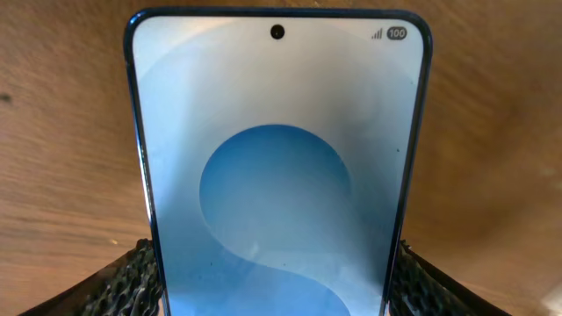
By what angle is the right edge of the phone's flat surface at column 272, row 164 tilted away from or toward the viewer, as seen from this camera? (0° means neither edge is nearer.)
2° toward

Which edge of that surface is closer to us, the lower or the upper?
upper

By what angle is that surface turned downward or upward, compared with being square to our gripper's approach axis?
7° up

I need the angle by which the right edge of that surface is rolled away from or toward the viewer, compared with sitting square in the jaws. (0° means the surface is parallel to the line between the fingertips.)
0°

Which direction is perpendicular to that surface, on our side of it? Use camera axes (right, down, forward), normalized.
[-0.01, 0.33, -0.94]

